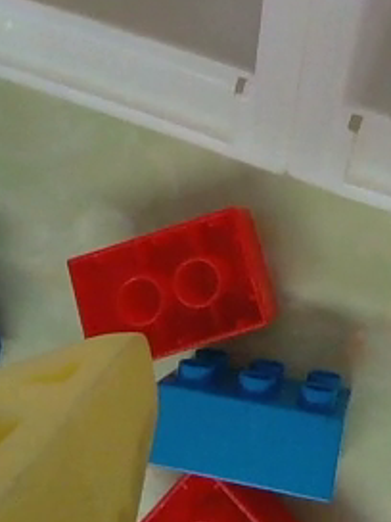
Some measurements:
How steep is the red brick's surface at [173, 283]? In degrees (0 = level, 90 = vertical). 3 deg
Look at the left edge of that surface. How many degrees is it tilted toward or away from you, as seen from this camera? 15 deg away
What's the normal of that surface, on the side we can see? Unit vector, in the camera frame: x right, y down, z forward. x=-0.23, y=0.03, z=-0.97
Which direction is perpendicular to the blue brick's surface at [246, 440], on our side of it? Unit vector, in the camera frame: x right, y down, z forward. x=-0.27, y=0.09, z=-0.96
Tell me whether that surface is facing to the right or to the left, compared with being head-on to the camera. left
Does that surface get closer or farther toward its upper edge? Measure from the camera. closer
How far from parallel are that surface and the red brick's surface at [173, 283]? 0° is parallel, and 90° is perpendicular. 4 deg
